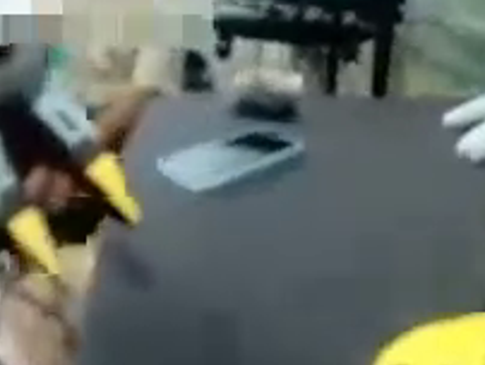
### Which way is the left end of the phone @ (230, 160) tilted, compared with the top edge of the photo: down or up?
Down

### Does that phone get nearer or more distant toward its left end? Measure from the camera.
Nearer

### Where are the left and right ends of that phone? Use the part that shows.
(158, 176) and (303, 143)

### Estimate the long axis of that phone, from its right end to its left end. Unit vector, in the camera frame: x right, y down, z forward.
x=-0.87, y=0.23, z=-0.44

